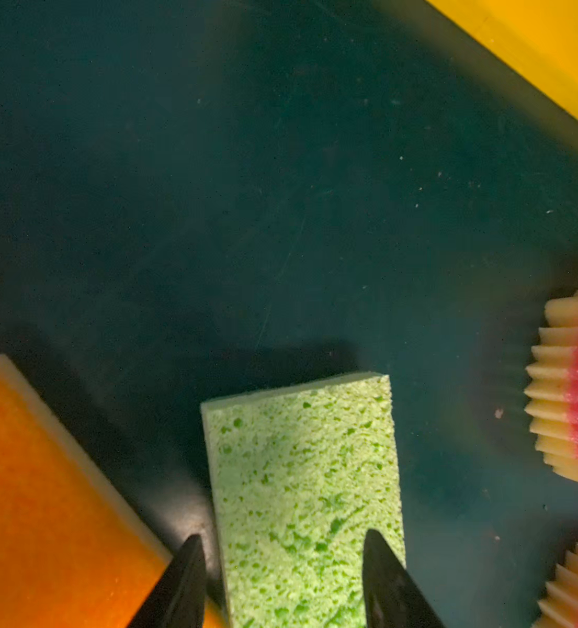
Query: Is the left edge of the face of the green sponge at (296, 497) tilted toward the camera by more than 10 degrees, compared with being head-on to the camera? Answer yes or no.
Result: Yes
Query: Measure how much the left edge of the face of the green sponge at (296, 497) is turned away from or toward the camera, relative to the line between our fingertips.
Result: 19 degrees toward
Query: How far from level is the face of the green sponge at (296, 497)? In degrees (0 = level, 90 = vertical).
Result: 2 degrees
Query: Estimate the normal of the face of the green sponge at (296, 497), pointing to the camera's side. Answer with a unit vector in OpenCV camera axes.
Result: [0.36, -0.05, -0.93]
